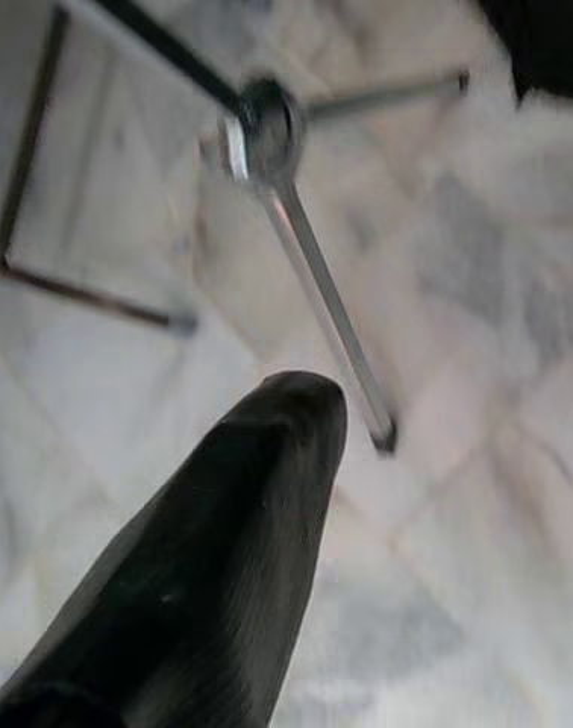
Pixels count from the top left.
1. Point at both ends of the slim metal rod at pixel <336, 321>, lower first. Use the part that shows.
<394, 449> and <276, 185>
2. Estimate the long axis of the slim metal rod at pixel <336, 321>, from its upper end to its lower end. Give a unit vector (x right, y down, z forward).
[0.35, 0.62, 0.70]
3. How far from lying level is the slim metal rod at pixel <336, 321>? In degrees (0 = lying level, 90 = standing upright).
59 degrees.
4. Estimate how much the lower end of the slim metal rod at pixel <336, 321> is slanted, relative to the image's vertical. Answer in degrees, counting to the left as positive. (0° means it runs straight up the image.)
-24
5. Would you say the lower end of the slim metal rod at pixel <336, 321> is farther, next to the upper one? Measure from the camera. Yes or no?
Yes.
